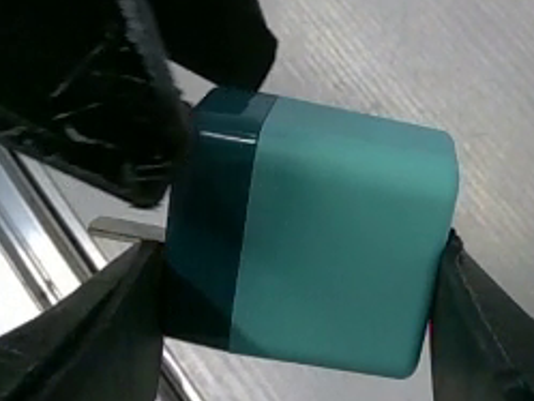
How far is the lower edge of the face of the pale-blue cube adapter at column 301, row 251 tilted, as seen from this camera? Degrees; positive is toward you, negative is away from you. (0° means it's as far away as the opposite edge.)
-18
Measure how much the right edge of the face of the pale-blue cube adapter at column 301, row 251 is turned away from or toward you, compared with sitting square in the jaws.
2° toward
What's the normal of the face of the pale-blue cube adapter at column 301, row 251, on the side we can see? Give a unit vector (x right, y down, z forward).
x=-0.12, y=0.26, z=-0.96
